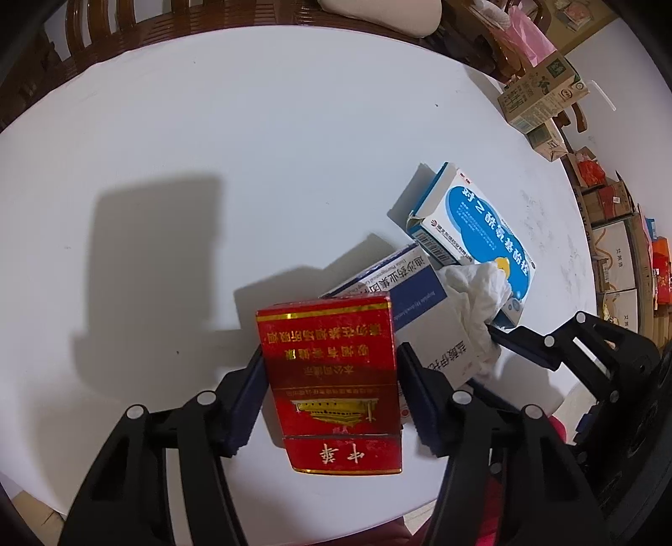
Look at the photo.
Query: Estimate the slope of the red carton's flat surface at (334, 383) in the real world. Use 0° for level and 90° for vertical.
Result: 27 deg
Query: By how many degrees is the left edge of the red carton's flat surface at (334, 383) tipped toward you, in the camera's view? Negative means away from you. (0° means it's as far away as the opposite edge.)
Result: -12
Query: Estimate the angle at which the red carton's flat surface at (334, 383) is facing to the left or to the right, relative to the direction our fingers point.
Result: To the left by 12 deg
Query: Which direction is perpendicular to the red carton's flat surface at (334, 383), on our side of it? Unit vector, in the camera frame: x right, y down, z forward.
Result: (-0.18, 0.01, -0.98)
